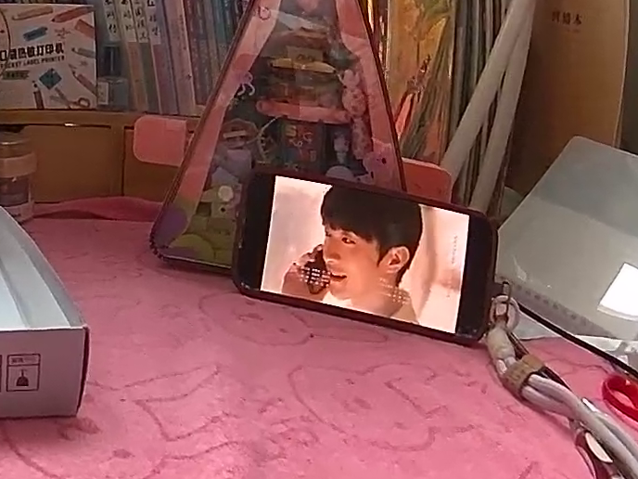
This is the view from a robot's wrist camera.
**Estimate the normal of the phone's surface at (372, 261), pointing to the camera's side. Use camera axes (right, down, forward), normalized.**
x=0.02, y=-0.15, z=-0.99

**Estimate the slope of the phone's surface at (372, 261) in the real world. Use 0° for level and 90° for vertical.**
70°.

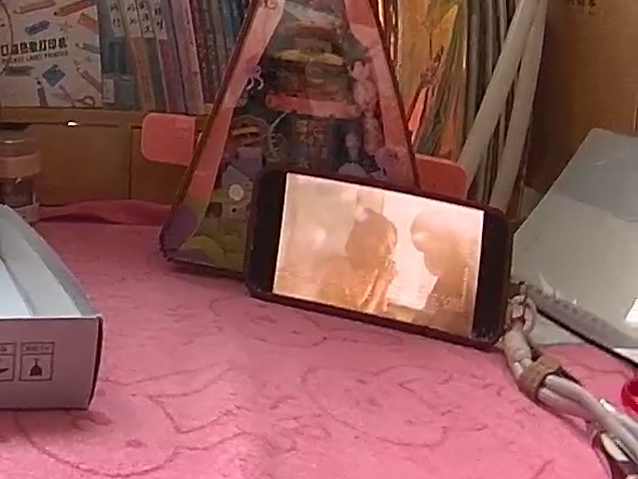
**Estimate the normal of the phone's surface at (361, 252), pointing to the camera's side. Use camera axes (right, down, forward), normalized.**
x=0.00, y=-0.18, z=-0.98

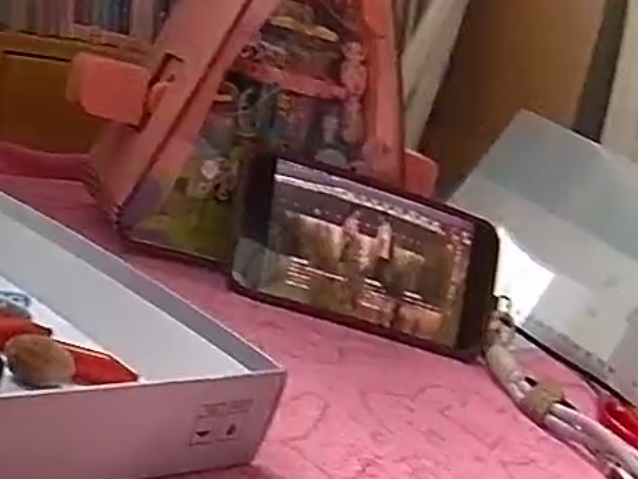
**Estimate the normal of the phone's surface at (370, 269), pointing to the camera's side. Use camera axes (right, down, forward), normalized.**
x=0.37, y=-0.06, z=-0.93

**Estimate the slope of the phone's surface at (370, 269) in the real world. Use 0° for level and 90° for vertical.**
70°.

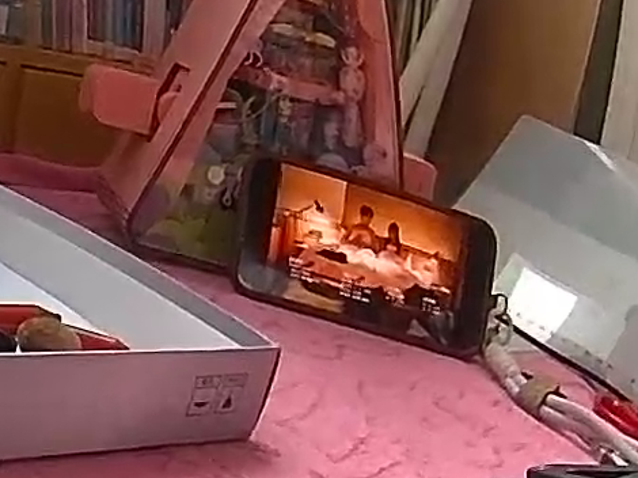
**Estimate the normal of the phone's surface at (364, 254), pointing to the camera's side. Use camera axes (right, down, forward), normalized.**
x=0.35, y=-0.13, z=-0.93

